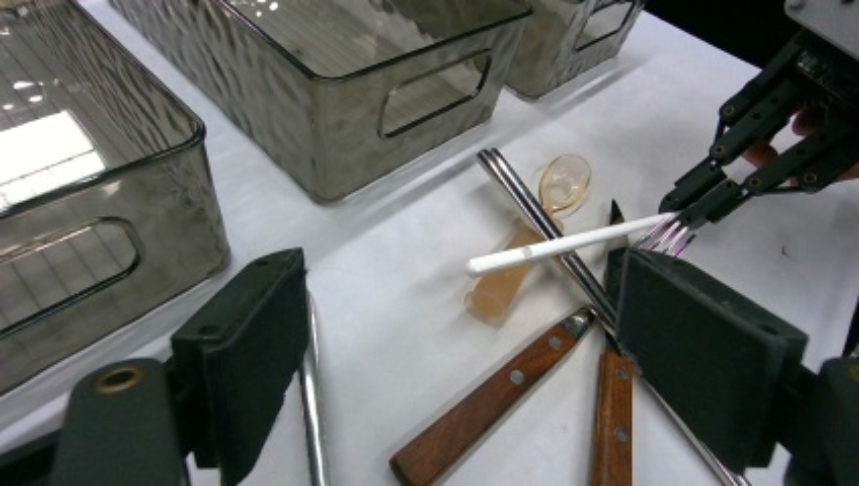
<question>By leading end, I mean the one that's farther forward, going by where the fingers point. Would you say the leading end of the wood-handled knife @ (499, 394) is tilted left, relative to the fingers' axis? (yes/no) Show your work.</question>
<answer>Ends: right (594, 310); left (399, 481)
Axis, left to right (right, down, forward): (0.76, -0.42, 0.50)
Fingers: (0.00, -0.30, 0.95)
Result: no</answer>
